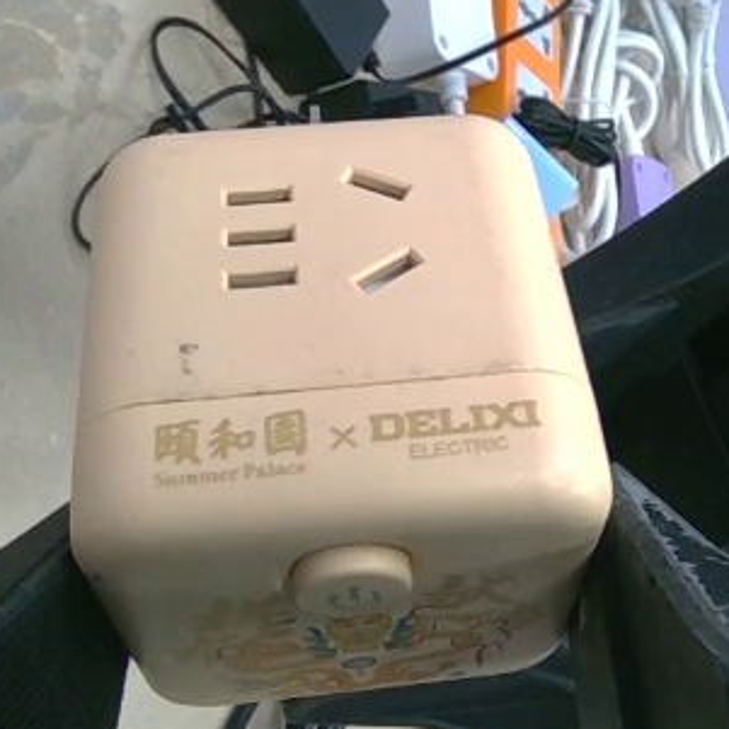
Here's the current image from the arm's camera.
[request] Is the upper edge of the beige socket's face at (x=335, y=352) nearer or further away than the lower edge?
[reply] Further away.
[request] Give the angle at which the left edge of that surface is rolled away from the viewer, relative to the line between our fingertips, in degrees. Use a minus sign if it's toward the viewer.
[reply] -2
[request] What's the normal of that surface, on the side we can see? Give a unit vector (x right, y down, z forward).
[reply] (0.00, -0.48, -0.88)
